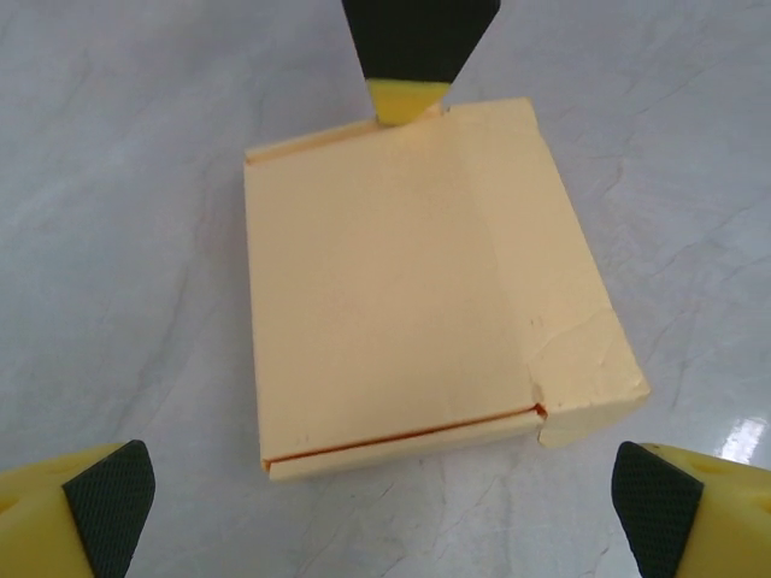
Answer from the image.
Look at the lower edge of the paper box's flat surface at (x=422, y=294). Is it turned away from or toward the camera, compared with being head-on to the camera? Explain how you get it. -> Normal (right, down, forward): [-0.12, -0.43, -0.90]
Result: toward
